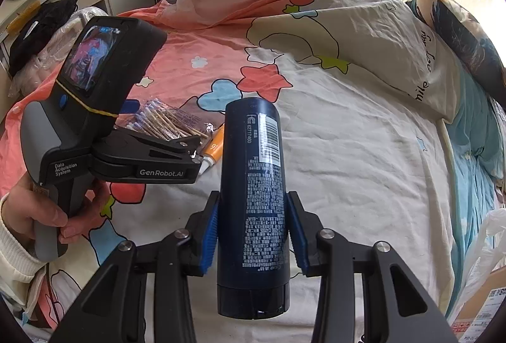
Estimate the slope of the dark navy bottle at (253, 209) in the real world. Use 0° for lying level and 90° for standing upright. 3 degrees.
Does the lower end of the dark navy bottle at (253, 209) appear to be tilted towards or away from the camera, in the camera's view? Towards the camera.
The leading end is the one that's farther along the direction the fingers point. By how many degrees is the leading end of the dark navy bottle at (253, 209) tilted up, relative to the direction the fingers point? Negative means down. 47
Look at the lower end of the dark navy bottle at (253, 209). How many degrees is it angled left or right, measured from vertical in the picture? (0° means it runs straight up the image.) 0 degrees.
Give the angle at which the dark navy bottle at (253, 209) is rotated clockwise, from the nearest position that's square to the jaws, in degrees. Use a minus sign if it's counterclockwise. 0
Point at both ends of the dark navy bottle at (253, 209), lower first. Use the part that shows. (252, 319) and (253, 97)
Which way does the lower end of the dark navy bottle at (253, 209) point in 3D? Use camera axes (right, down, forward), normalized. [-0.01, 0.93, -0.37]
